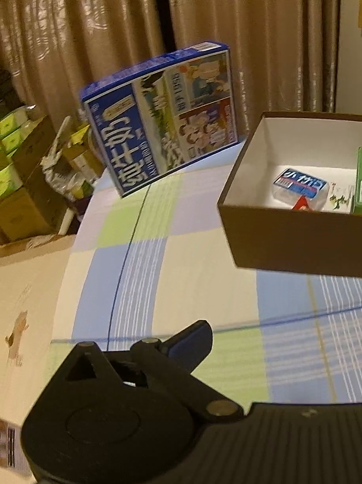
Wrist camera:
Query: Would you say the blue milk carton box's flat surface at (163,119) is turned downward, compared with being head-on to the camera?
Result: yes
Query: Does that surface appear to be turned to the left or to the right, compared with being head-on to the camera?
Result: to the right
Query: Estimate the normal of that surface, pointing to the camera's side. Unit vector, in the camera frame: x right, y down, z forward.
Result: [0.36, 0.61, -0.70]
